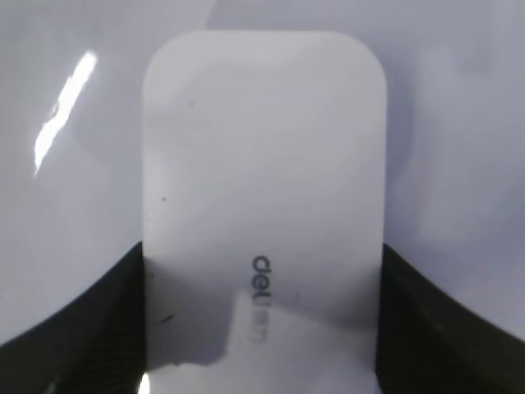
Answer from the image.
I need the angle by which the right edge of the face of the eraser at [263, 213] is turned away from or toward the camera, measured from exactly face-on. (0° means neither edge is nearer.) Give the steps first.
Normal (right, down, forward): (0.00, 0.10, -1.00)
Result: 0°.
